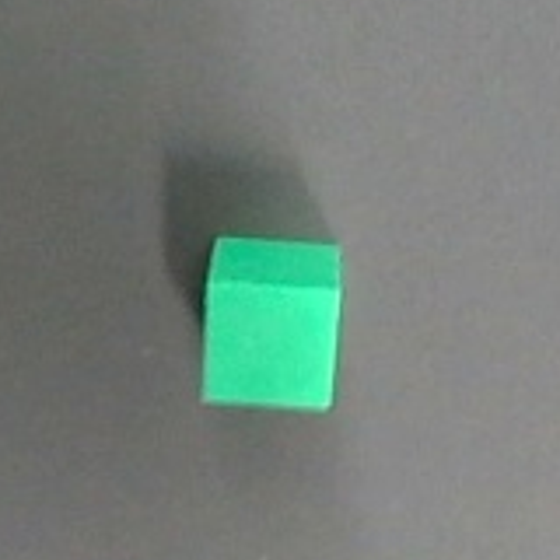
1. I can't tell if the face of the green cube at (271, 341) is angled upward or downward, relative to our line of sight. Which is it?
downward
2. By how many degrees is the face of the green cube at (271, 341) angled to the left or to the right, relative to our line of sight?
1 degree to the left
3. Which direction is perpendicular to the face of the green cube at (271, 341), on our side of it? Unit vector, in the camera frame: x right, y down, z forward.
(0.00, 0.30, -0.95)
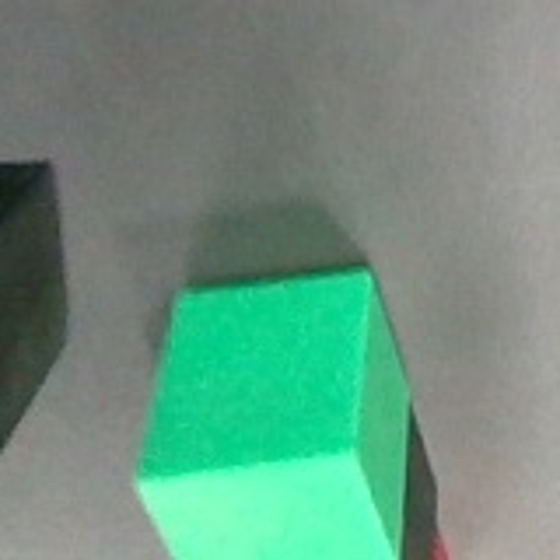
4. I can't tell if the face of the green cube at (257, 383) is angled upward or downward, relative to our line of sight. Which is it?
upward
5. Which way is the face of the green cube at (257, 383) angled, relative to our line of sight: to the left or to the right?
to the left
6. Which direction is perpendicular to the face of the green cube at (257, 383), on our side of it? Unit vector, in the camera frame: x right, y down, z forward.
(-0.20, -0.72, -0.67)
